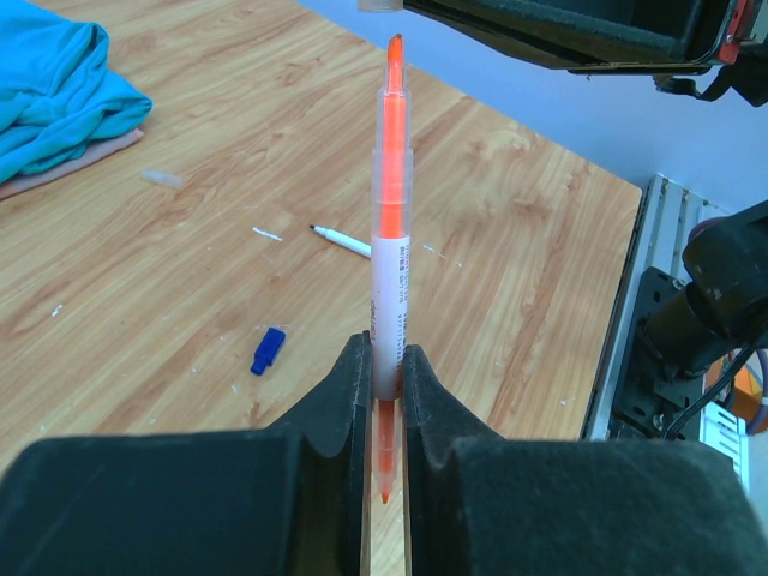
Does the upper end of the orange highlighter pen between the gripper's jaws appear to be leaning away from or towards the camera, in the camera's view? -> Towards
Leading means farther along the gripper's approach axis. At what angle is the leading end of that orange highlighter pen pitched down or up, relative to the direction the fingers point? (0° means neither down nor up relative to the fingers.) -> 62 deg up
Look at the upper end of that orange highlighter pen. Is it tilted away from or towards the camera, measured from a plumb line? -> Away
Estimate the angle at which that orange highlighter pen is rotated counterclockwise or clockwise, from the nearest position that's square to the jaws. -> 0 deg
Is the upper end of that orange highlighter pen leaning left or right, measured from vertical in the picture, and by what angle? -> 1 deg right
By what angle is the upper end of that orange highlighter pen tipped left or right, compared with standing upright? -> 24 deg left
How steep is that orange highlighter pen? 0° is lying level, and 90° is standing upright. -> 57 deg
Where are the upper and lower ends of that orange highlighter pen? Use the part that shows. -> (394, 35) and (384, 502)
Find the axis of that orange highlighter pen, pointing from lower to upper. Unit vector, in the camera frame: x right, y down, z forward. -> [0.02, -0.93, -0.36]
